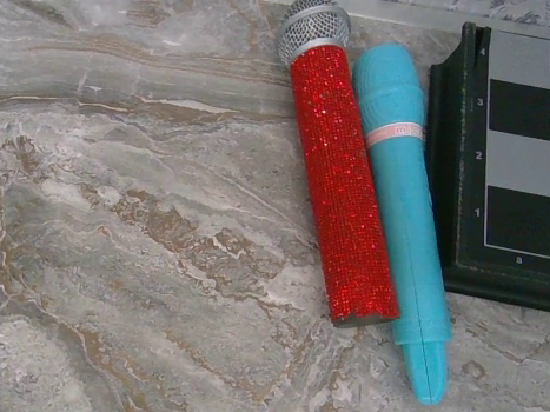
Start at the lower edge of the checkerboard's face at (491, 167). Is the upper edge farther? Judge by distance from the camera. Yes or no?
Yes
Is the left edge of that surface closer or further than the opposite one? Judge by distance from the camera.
Closer
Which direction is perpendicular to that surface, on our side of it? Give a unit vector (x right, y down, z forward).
[0.19, -0.41, -0.89]
